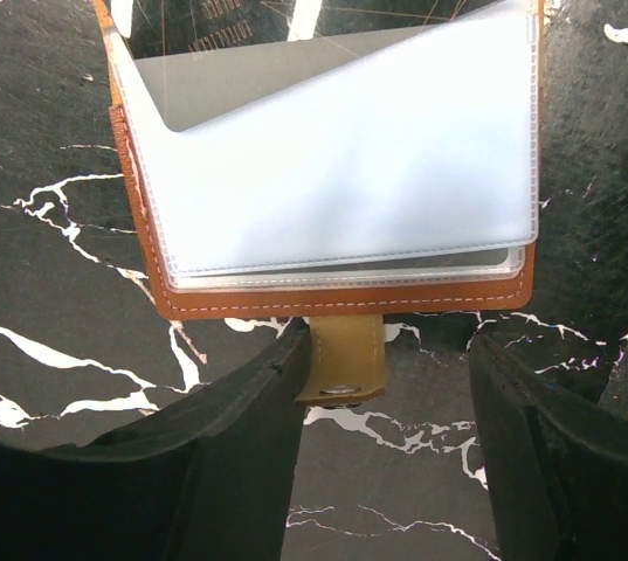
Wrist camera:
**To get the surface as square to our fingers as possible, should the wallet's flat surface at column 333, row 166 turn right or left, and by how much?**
Turn it right by 1°.

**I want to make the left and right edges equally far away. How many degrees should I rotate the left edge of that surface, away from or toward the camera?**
Turn it toward the camera by 7°.

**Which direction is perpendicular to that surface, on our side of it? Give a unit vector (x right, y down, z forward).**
(-0.16, 0.35, -0.92)

